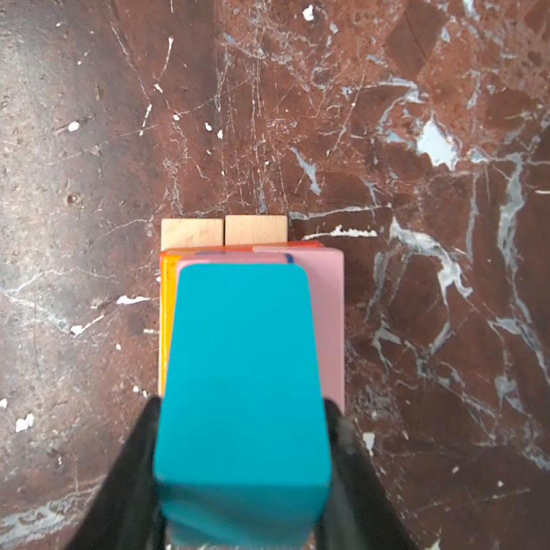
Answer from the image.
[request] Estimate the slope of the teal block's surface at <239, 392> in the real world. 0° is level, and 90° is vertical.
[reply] 46 deg
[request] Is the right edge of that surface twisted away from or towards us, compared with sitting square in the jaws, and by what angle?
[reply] 0 deg
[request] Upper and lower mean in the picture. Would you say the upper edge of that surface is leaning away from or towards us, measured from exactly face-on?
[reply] away
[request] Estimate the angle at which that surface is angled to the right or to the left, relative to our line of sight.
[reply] right by 1 deg
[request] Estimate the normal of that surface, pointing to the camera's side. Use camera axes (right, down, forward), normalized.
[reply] [0.07, -0.62, -0.78]
